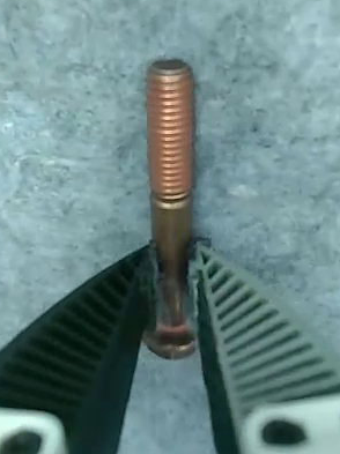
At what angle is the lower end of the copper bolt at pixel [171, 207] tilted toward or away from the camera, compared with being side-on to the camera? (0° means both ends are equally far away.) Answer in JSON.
{"direction": "away", "degrees": 32}
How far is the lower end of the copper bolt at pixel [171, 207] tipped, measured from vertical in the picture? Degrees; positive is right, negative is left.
0
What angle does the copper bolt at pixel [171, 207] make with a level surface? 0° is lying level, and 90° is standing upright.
5°
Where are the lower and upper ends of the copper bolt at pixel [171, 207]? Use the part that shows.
[171, 357] and [171, 60]
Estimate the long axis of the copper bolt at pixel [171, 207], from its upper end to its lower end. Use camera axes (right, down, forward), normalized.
x=0.00, y=0.85, z=0.52
